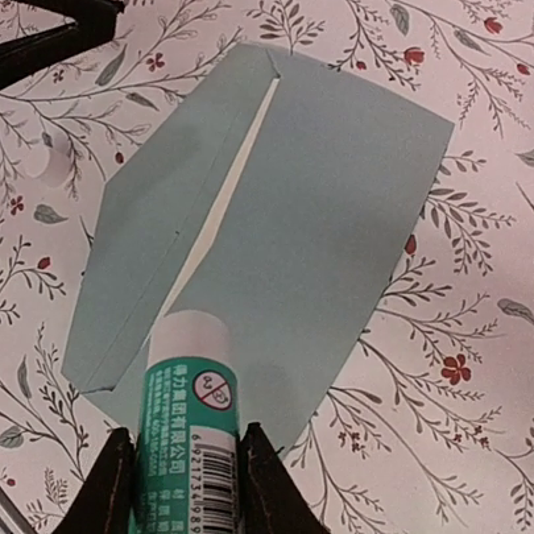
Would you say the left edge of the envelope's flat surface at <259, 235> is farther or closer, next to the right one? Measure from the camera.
Farther
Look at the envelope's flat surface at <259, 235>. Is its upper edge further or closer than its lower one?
Further
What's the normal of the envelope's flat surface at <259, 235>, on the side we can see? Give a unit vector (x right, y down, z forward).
[-0.26, -0.13, -0.96]
